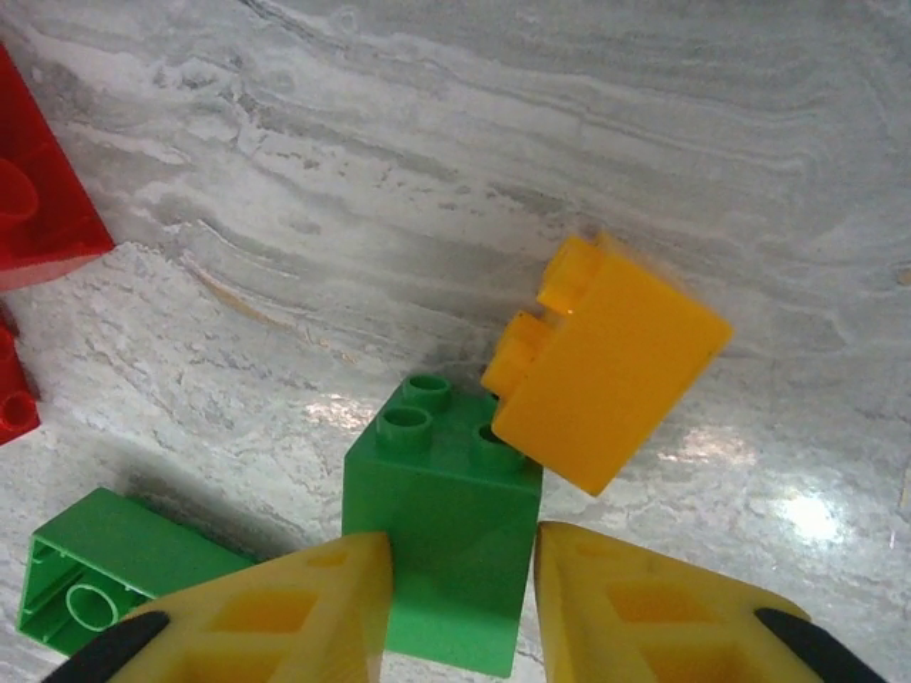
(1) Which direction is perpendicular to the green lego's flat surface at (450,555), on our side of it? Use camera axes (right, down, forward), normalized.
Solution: [-0.16, 0.31, -0.94]
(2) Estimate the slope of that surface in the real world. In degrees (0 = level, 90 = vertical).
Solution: 2 degrees.
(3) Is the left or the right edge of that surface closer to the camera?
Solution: Right.
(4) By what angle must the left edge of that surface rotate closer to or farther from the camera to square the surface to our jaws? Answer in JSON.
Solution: {"turn": "closer", "degrees": 9}
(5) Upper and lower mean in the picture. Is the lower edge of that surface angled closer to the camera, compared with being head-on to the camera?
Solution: No.
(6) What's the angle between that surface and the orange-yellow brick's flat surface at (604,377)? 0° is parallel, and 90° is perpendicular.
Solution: 6 degrees.
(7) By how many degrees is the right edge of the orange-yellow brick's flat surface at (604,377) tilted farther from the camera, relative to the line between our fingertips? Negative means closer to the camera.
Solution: -14
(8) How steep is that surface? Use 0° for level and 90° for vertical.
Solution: 4 degrees.
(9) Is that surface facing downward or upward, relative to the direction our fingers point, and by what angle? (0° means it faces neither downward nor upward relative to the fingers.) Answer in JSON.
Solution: {"direction": "up", "degrees": 11}
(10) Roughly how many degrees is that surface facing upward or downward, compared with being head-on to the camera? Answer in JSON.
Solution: {"direction": "down", "degrees": 18}
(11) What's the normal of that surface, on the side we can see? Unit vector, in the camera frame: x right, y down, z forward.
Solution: [-0.24, 0.24, -0.94]
